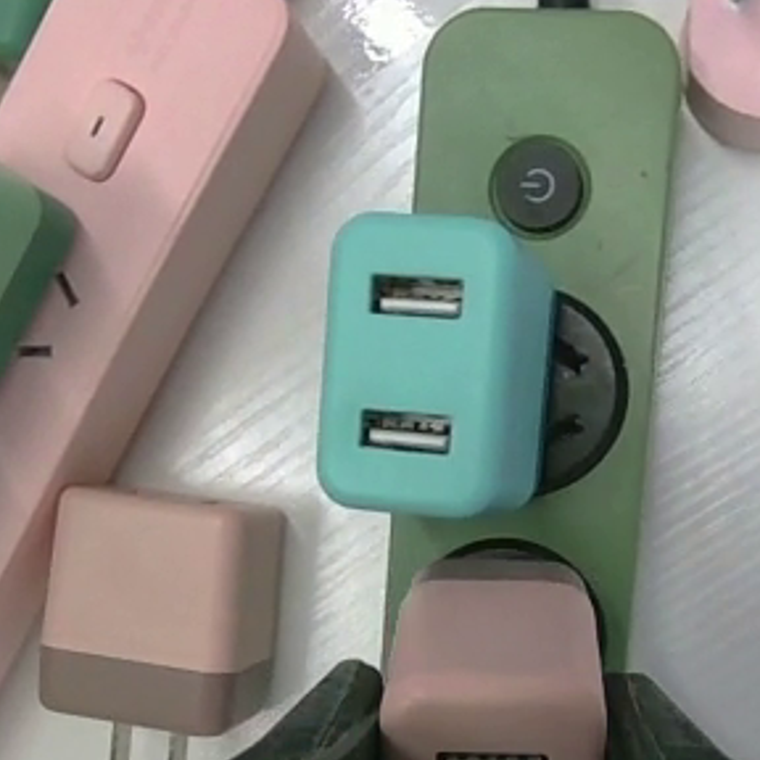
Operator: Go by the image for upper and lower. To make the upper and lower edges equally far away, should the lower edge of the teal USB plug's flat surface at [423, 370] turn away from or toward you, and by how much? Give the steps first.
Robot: Normal (right, down, forward): x=-0.26, y=-0.08, z=-0.96
Result: Turn it away from me by 5°.
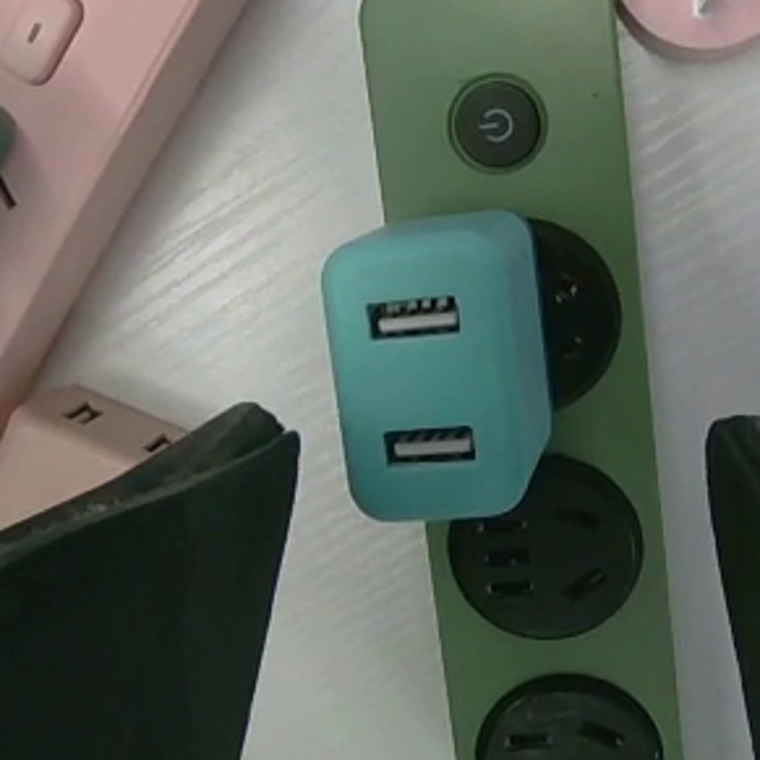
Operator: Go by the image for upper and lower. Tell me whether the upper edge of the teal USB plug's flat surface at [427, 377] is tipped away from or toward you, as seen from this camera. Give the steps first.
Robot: Normal (right, down, forward): x=-0.14, y=0.21, z=-0.97
Result: Toward.
